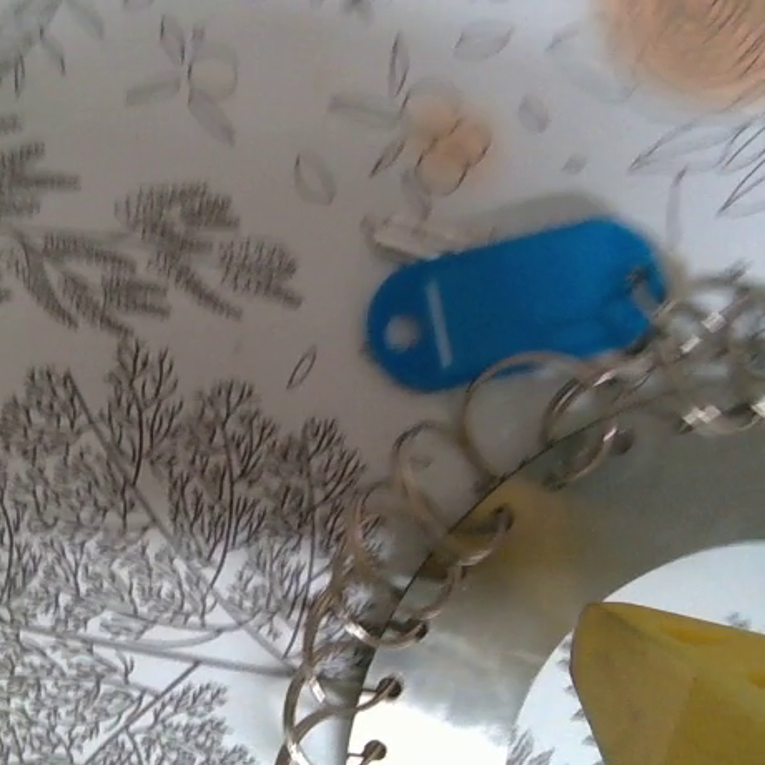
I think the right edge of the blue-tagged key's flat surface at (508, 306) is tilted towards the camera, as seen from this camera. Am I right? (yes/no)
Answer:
no
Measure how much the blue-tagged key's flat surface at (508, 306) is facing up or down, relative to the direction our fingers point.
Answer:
18 degrees up
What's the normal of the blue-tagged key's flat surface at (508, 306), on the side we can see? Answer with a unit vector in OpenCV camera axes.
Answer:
(0.20, 0.11, -0.97)
